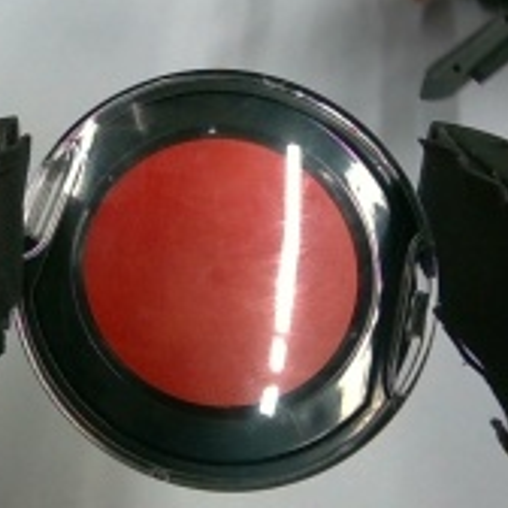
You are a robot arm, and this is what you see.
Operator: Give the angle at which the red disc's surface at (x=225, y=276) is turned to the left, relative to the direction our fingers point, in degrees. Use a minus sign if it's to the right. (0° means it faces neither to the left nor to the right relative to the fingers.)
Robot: -1
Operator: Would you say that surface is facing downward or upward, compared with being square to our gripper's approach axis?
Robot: Upward
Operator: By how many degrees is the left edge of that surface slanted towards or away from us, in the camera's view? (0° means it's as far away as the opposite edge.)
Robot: Towards us by 6 degrees
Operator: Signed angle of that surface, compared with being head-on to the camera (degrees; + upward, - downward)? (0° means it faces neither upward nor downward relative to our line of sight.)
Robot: 12
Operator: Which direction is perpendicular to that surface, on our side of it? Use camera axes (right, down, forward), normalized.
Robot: [0.15, -0.23, -0.96]
